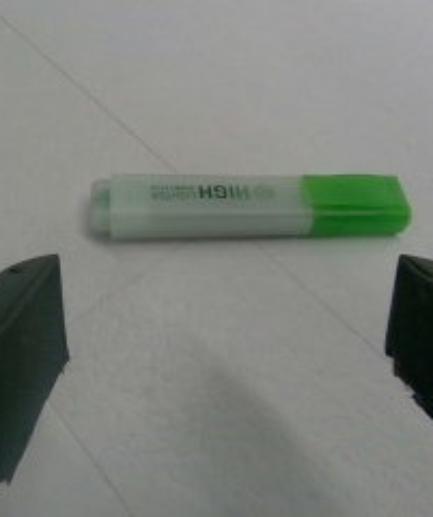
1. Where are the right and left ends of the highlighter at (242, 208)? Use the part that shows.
(410, 207) and (86, 209)
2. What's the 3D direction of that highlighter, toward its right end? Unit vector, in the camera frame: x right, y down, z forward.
[0.99, -0.02, 0.16]
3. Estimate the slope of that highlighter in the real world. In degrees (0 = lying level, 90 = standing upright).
0 degrees.
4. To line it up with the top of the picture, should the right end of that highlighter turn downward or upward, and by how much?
0 degrees.
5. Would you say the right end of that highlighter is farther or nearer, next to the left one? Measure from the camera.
Farther.
